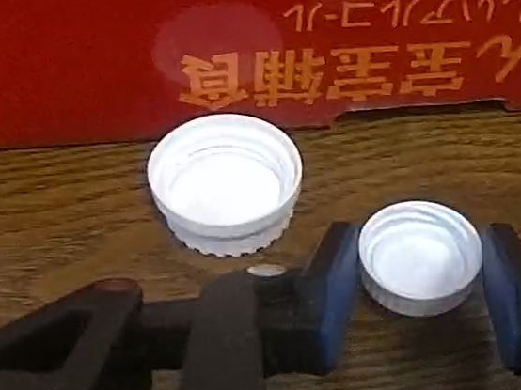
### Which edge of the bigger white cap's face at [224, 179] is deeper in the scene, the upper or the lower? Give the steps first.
Normal (right, down, forward): x=-0.03, y=-0.62, z=-0.78
Result: upper

